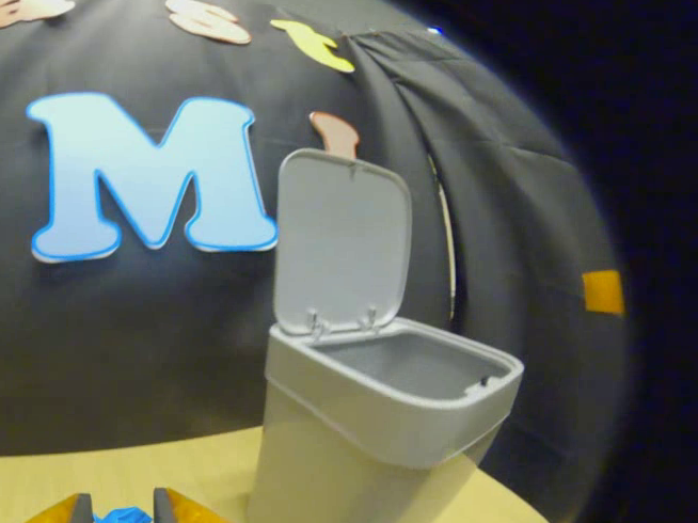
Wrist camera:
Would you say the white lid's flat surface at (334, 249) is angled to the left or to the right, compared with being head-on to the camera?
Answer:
right
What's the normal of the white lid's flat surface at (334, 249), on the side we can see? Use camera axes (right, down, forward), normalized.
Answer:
(0.73, 0.08, -0.68)
